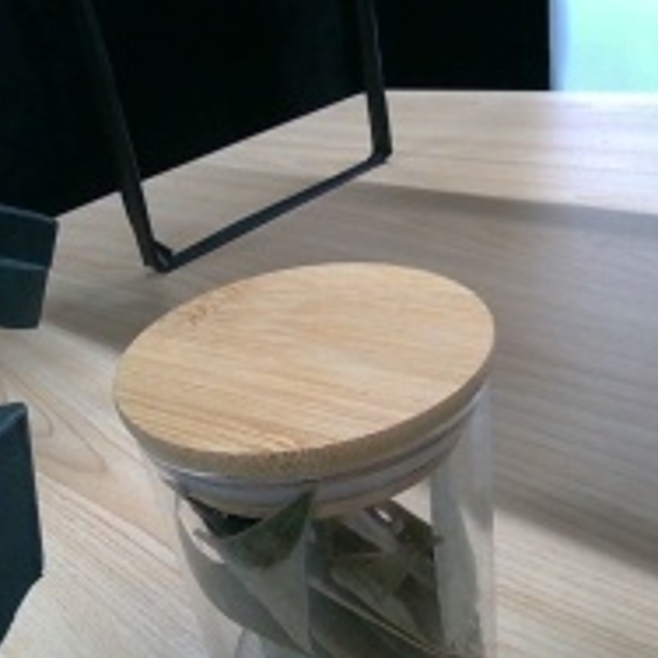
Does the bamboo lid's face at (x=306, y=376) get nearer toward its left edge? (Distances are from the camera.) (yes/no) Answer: no
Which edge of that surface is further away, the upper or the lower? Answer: upper
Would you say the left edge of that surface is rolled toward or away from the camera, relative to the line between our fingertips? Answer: away
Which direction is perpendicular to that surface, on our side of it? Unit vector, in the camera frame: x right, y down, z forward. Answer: x=-0.15, y=-0.88, z=-0.46
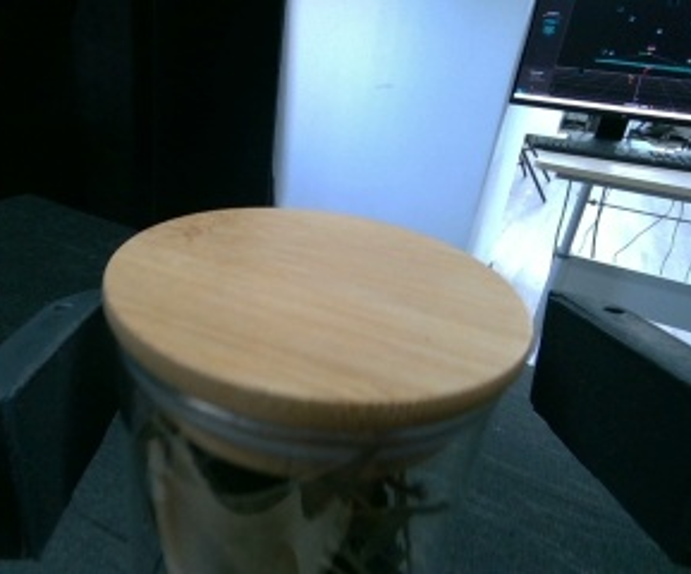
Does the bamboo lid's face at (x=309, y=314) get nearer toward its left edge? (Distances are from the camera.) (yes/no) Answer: yes
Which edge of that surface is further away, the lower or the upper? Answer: upper
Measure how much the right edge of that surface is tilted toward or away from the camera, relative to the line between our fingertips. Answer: 4° away
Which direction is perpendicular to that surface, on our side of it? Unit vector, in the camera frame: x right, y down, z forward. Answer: x=0.14, y=-0.87, z=-0.47
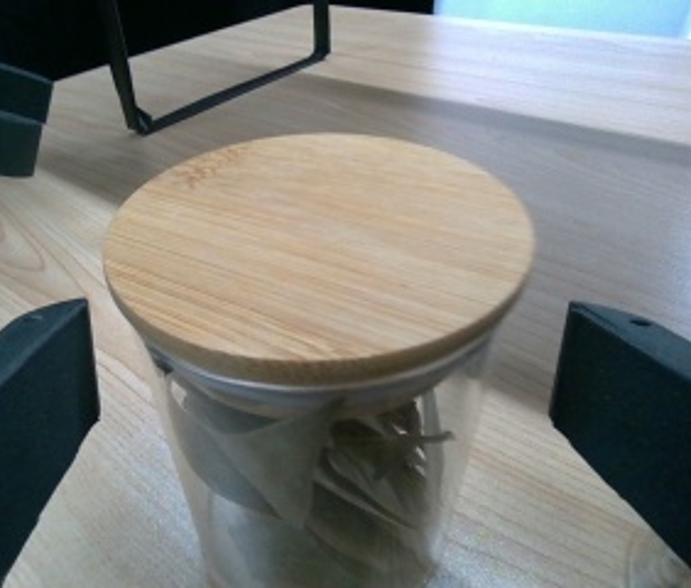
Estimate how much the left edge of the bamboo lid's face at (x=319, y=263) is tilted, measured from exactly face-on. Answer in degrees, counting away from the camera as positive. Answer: 3
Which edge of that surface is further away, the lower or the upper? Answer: upper
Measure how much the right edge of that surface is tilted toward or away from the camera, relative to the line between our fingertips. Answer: 5° toward
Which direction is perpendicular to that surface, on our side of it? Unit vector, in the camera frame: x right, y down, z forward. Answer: x=0.00, y=-0.78, z=-0.63
